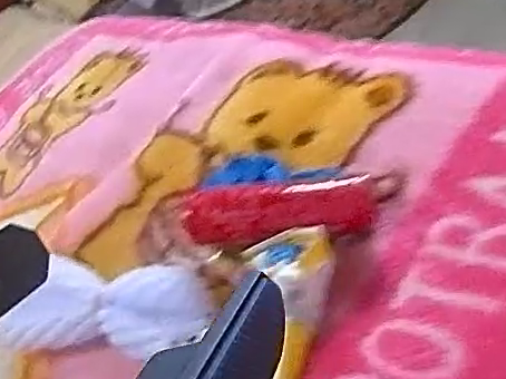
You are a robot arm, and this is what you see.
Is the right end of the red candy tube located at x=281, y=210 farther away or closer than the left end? closer
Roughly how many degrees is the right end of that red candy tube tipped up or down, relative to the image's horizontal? 6 deg up
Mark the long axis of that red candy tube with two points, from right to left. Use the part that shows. x=380, y=199 and x=182, y=220
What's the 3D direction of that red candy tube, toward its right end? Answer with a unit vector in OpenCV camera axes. x=0.96, y=-0.11, z=-0.26
